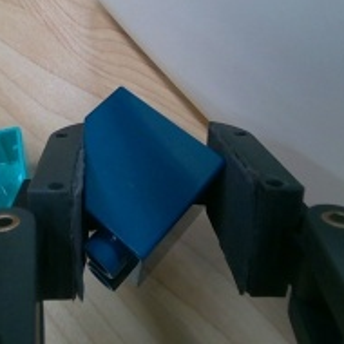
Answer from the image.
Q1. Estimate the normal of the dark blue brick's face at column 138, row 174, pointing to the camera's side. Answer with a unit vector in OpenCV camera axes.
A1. [0.08, -0.51, -0.86]

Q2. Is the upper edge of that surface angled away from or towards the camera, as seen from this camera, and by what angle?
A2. Away from the camera by 30°.

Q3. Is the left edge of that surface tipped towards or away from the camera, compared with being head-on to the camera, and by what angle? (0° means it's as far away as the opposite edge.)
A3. Towards the camera by 1°.

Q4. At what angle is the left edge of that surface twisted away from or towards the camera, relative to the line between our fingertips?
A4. Away from the camera by 3°.

